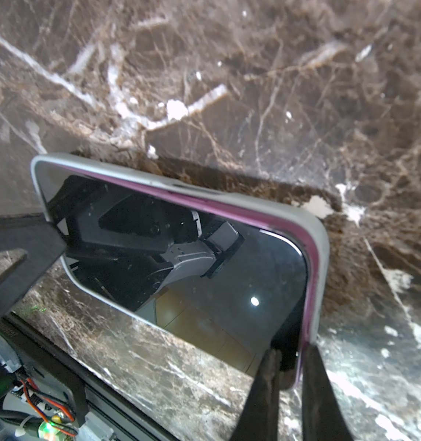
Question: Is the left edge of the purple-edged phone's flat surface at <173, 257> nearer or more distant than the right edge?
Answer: more distant

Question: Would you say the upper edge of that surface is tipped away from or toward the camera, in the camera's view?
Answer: toward the camera

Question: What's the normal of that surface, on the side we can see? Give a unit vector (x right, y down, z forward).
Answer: x=-0.61, y=0.36, z=-0.70

